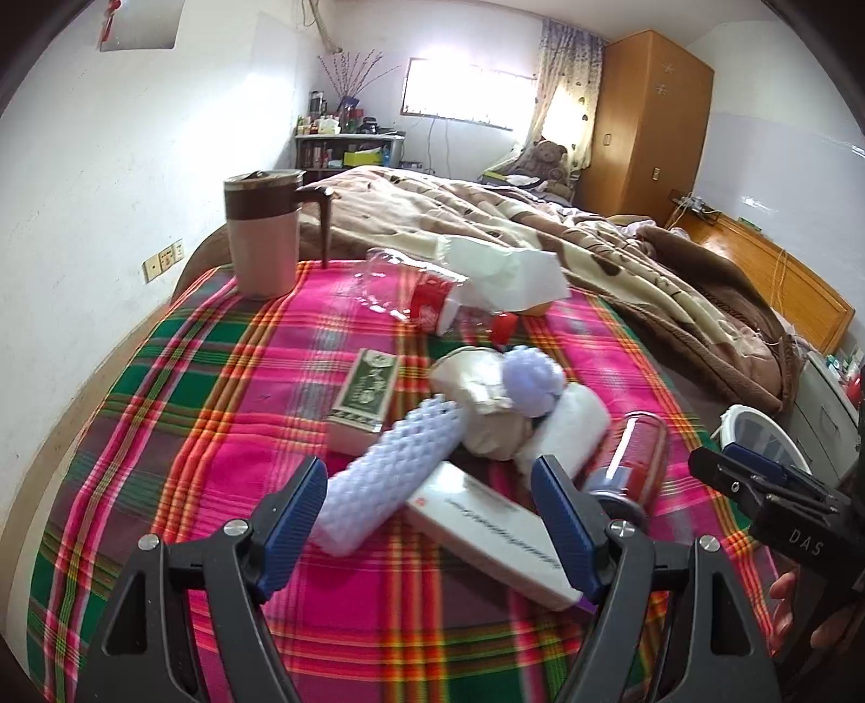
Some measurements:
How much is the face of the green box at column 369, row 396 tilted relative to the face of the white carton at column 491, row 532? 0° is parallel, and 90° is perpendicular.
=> 4 degrees
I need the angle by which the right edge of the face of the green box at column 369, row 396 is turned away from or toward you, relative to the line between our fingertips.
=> 10 degrees away
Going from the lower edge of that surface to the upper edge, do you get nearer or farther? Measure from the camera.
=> Farther
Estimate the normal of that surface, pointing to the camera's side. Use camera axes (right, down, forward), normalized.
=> (0.20, -0.77, -0.61)
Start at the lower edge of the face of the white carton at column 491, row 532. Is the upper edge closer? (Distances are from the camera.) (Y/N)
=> N
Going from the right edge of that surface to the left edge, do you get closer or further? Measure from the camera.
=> Closer
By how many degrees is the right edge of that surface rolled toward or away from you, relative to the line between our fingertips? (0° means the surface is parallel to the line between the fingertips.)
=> 7 degrees away
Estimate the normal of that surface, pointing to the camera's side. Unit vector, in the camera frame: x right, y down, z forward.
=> (0.14, -0.79, -0.60)
